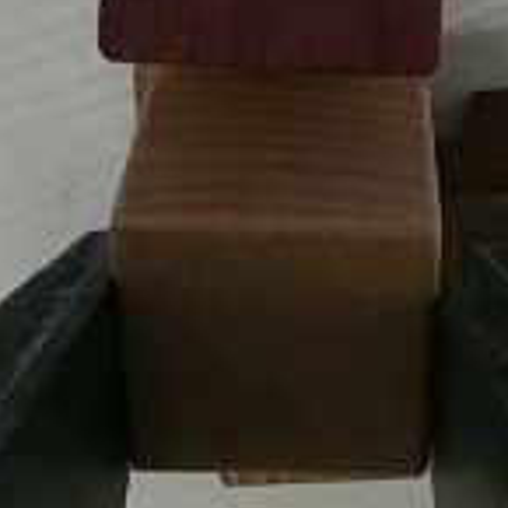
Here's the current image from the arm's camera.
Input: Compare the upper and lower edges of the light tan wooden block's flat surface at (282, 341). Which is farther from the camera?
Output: Lower.
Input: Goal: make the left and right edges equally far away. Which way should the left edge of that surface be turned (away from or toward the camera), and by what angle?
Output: Turn it 4 degrees toward the camera.
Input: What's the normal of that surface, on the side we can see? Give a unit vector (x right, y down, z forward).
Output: [-0.07, 0.48, -0.87]
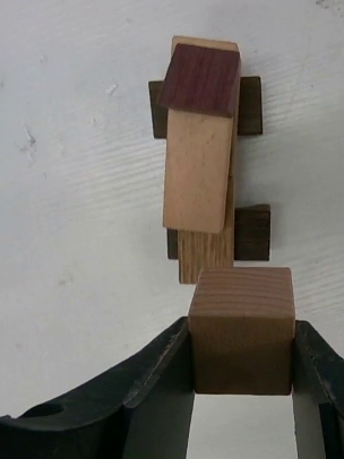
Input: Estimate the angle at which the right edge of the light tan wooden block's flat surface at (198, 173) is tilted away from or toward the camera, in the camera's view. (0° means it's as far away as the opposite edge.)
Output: 9 degrees toward.
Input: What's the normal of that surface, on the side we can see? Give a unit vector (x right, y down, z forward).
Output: [-0.22, 0.17, -0.96]
